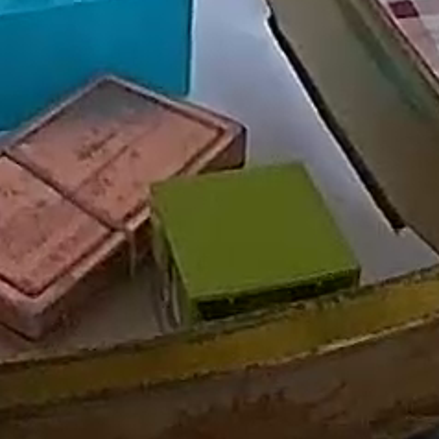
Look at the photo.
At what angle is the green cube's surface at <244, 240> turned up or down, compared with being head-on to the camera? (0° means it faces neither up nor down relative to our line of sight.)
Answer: 48 deg up.
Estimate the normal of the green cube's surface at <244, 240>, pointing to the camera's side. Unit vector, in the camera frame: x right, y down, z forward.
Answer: x=0.01, y=-0.76, z=-0.65
